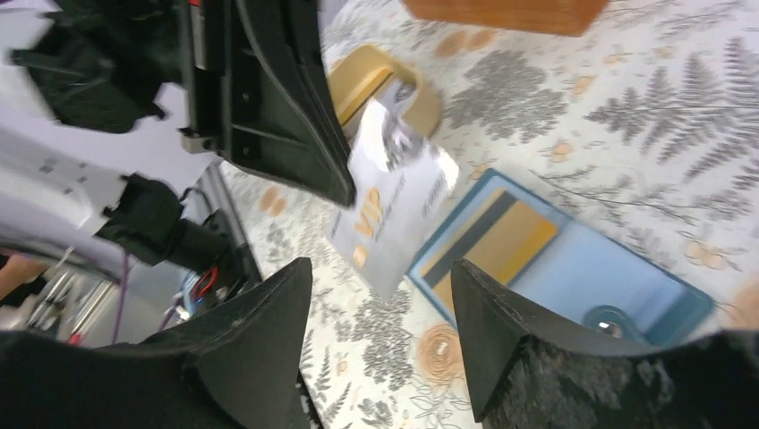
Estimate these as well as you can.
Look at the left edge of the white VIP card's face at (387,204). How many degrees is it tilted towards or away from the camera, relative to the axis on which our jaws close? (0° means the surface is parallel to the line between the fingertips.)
away by 42°
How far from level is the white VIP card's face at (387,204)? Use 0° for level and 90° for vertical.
40°
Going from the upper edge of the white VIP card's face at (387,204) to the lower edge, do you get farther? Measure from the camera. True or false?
true
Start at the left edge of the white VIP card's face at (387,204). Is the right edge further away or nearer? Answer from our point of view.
nearer
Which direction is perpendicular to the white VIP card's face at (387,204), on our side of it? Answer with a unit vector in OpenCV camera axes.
(-0.68, 0.22, -0.70)
